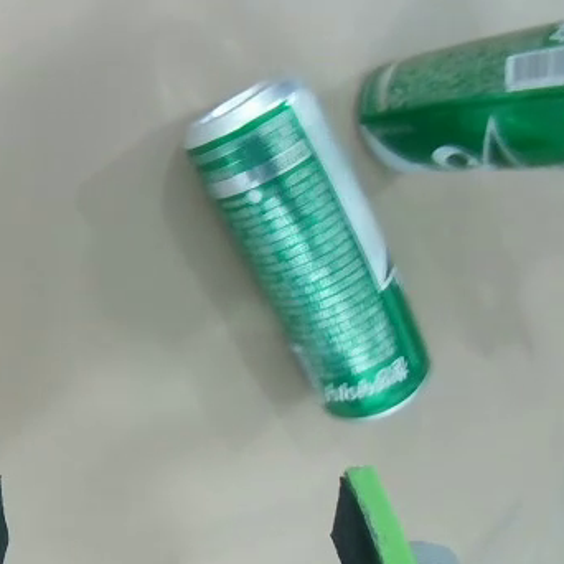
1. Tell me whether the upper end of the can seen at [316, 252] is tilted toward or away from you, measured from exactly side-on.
Toward
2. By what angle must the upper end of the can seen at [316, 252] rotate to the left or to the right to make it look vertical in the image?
Turn it right by 26 deg
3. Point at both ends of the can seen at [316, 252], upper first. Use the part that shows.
[233, 96] and [388, 413]
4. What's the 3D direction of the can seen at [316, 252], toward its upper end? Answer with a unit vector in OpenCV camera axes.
(-0.43, -0.83, -0.37)
